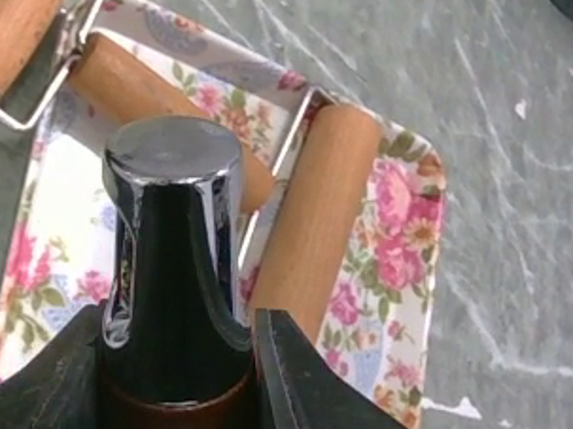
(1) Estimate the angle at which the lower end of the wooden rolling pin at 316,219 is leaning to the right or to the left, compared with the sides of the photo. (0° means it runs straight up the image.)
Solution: 18° left
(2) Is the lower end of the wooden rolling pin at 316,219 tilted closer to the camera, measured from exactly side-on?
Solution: yes
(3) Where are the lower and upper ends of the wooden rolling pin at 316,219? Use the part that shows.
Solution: 280,330 and 353,106
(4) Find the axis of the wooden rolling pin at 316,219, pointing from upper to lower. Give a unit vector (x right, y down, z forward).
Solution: (-0.30, 0.86, -0.41)
